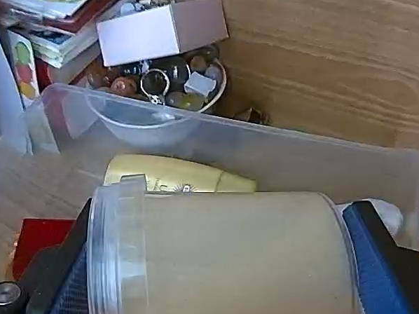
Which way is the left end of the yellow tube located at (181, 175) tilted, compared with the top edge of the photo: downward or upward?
upward

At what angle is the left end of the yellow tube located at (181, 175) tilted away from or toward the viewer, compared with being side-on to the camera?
17° away from the viewer

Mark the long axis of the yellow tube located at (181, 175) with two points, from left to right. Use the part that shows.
(106, 162) and (257, 187)

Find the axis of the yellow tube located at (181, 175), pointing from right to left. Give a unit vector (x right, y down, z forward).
(-0.96, -0.14, 0.23)

